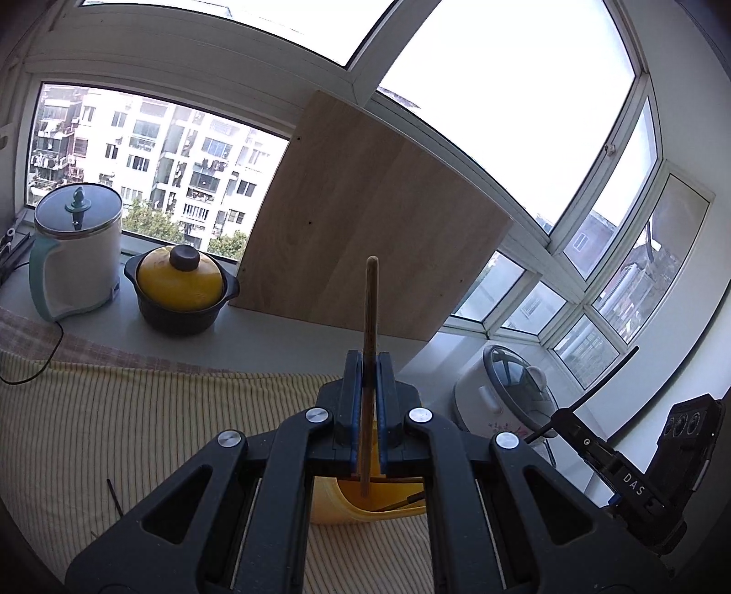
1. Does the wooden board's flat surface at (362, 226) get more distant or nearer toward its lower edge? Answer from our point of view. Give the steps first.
Normal (right, down, forward): x=0.35, y=0.59, z=-0.73
Result: More distant.
